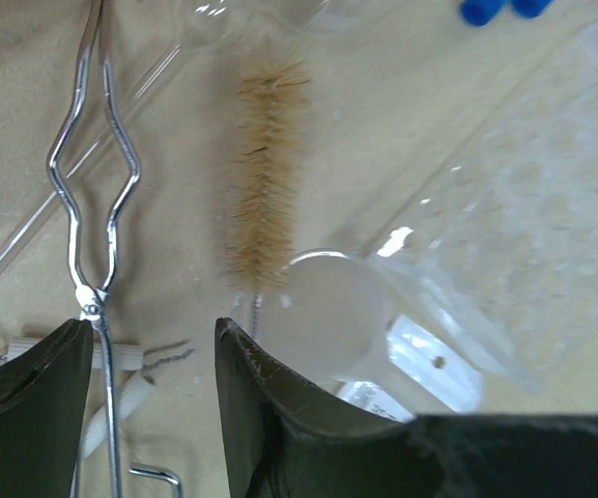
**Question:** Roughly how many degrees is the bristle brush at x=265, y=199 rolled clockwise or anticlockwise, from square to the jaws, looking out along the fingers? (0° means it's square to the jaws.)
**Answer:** 5 deg clockwise

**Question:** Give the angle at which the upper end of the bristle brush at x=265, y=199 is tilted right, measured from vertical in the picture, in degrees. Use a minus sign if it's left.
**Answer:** 6

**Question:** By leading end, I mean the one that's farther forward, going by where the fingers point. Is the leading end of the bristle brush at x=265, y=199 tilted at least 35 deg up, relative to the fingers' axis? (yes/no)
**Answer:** yes

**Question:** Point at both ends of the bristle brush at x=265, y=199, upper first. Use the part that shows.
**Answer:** x=281, y=52 and x=249, y=336

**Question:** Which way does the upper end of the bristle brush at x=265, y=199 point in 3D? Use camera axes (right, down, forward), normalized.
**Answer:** (0.12, -0.98, -0.14)

